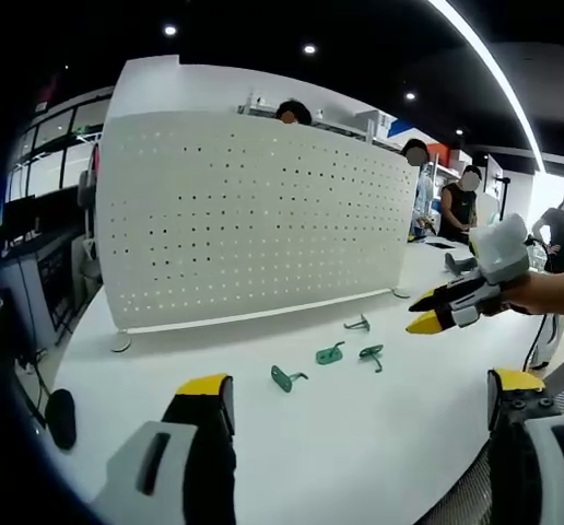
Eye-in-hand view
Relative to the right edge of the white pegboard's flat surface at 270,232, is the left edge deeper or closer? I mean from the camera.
Closer.

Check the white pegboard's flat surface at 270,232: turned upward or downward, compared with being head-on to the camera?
Down.

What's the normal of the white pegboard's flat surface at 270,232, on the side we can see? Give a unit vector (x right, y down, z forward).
(0.35, 0.30, -0.88)

